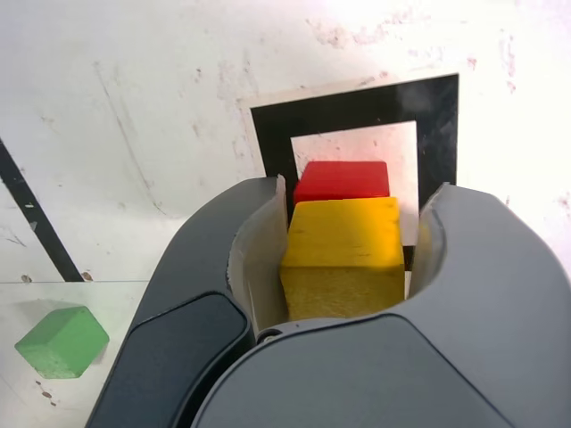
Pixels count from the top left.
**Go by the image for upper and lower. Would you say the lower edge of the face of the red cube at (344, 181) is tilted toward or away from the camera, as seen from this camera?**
toward

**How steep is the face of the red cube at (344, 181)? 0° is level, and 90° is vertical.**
90°

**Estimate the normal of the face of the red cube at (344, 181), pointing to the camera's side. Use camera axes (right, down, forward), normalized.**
[-0.08, -0.88, -0.47]

